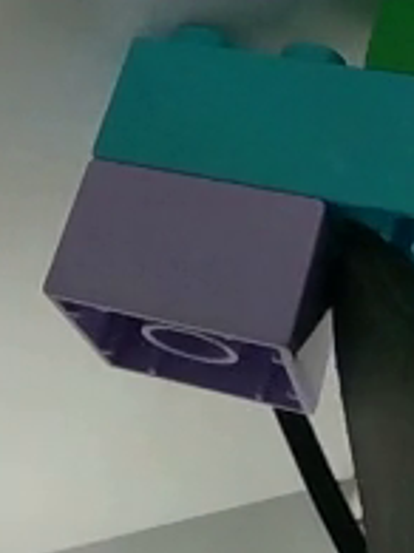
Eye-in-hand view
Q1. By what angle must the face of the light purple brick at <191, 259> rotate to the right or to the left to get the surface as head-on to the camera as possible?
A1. Turn it 12° to the right.

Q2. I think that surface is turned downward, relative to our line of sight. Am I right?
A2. Nope.

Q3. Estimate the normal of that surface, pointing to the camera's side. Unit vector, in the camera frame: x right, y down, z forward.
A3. [-0.18, -0.35, -0.92]

